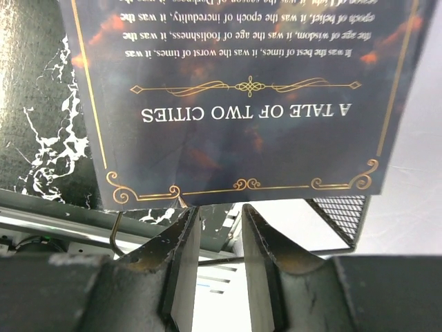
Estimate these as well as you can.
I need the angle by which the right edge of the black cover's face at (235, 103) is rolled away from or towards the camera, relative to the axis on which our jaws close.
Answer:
Away from the camera by 6°.
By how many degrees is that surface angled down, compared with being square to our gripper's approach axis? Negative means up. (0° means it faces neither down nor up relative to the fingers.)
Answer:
-27
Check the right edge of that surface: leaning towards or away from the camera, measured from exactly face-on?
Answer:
Away from the camera.
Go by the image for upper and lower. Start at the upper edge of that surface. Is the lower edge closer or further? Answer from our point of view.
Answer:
Further.
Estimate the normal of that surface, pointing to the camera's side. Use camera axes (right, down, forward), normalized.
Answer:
x=0.09, y=0.38, z=-0.92
